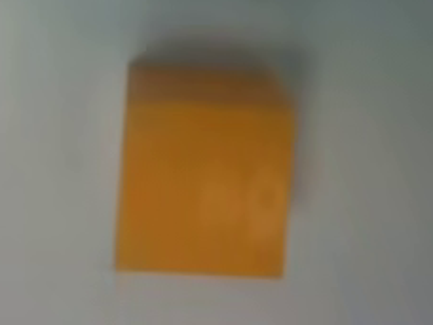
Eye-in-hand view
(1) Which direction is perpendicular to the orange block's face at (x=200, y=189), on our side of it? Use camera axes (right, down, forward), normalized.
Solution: x=0.09, y=0.25, z=-0.96
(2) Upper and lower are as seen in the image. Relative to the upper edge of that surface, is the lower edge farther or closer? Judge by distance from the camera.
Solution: farther
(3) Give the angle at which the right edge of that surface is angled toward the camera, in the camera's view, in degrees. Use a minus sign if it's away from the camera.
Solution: -4
